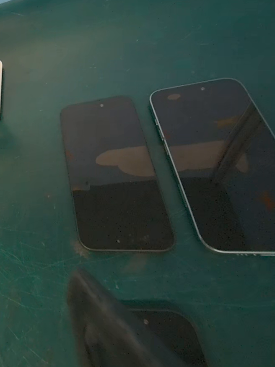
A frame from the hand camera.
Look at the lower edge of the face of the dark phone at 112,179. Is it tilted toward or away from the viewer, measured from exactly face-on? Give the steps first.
Normal (right, down, forward): (0.12, -0.40, -0.91)
Result: toward the viewer
